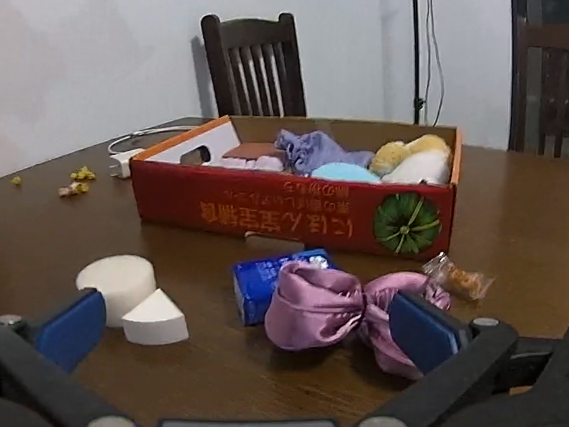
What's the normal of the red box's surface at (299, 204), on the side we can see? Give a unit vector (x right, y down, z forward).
[-0.37, 0.42, -0.83]
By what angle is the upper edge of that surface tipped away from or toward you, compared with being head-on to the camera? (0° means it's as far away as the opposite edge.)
Toward me by 25 deg.
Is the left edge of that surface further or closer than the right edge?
Further.
